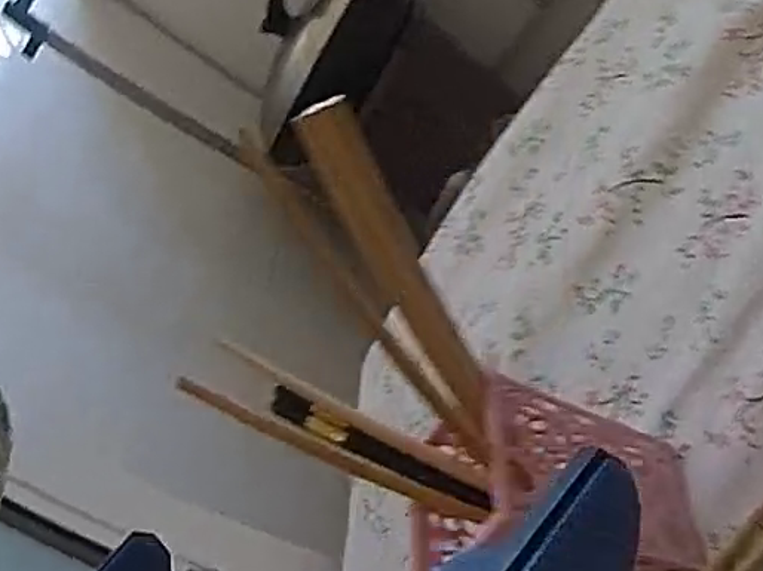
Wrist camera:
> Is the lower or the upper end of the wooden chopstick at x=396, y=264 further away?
lower
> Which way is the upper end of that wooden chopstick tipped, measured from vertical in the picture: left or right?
left
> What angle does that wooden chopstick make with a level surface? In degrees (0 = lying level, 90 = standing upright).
58°
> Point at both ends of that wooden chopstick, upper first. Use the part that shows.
x=319, y=103 and x=486, y=418
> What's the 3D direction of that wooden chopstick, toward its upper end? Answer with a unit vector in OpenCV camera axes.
x=-0.47, y=-0.78, z=-0.41
